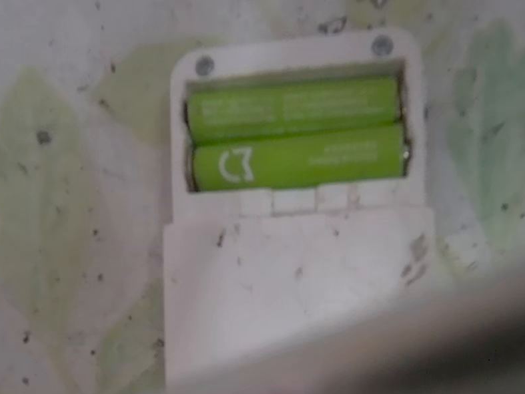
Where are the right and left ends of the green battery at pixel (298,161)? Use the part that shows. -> (404,150) and (192,172)
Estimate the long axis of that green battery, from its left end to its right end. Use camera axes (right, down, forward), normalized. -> x=0.98, y=-0.10, z=-0.19
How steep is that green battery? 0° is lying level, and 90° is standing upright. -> 4°
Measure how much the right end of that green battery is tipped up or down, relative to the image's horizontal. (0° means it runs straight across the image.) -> 6° up
